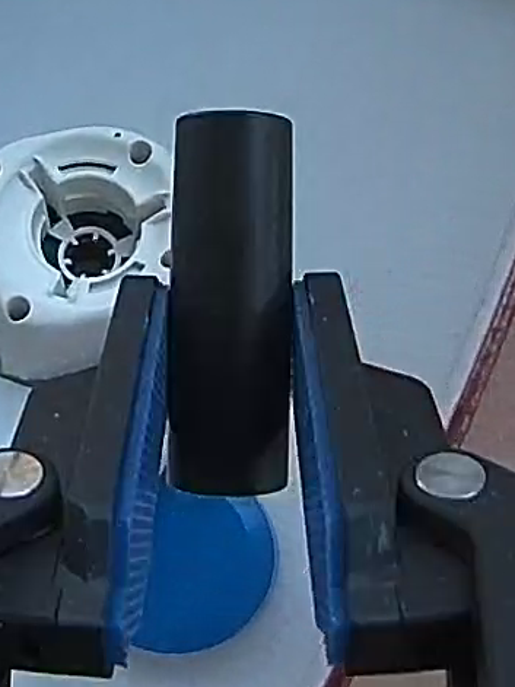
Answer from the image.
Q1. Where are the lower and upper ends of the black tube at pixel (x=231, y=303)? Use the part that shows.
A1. (x=224, y=495) and (x=237, y=111)

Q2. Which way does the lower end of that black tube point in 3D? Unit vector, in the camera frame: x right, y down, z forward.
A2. (-0.03, 0.98, 0.17)

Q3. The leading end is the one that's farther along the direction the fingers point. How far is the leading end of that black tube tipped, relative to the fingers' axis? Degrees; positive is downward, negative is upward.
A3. -68

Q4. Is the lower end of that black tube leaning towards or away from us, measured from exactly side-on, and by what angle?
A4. 8 deg away

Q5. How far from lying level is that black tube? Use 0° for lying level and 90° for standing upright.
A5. 22 deg

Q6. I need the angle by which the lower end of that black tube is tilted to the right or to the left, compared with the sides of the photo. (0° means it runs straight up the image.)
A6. 2 deg left

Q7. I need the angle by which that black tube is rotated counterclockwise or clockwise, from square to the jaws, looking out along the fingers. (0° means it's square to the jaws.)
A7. 2 deg CW

